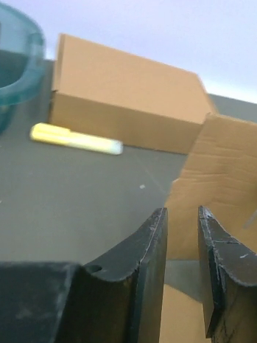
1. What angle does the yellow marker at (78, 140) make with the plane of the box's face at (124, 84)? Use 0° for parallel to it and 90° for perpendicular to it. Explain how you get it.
Ends: right (122, 149); left (30, 130)
Axis, left to right (right, down, forward): [0.95, 0.17, 0.28]
Other normal: [0.27, -0.68, -0.68]
Result: 3 degrees.
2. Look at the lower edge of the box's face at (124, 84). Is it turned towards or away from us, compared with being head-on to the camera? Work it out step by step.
Normal (right, down, forward): [0.27, -0.68, -0.68]
Result: Towards us.
